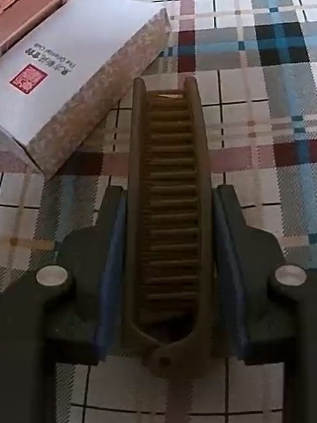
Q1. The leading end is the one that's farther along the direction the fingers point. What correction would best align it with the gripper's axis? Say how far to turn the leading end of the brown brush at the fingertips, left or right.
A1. 0°

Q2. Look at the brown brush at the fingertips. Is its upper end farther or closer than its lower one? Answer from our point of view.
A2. Farther

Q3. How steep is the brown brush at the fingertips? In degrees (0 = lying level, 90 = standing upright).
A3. 2°

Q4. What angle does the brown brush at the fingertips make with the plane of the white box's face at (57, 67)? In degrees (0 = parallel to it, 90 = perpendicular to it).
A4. 5°

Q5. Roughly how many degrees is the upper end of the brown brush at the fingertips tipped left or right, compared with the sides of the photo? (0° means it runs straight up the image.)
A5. 0°

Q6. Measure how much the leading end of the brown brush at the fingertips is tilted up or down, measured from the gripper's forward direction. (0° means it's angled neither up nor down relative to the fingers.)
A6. 33° up

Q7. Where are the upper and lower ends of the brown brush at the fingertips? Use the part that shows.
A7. (167, 78) and (167, 377)

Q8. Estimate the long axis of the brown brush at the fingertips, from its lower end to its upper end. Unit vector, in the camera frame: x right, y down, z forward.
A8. [0.01, -0.91, 0.43]

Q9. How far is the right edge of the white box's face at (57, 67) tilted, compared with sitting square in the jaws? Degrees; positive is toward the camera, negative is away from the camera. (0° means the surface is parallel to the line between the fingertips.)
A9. 4

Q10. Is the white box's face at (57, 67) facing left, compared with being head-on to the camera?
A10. Yes

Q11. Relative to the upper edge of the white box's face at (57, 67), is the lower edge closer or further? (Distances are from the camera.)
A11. Closer

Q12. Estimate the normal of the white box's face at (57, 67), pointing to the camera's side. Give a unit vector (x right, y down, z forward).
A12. [-0.08, -0.34, -0.94]

